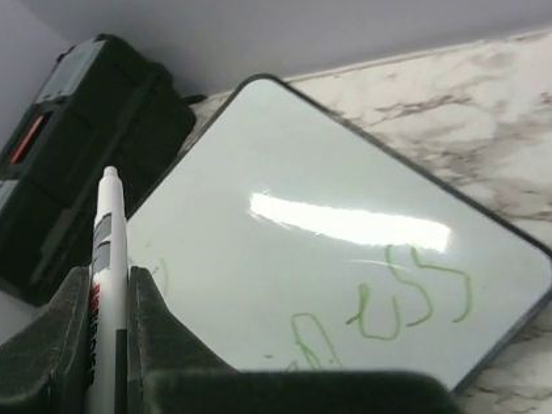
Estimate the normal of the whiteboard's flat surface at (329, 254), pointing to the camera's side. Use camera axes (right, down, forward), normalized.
x=-0.18, y=-0.27, z=-0.95
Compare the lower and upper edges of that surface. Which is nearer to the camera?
lower
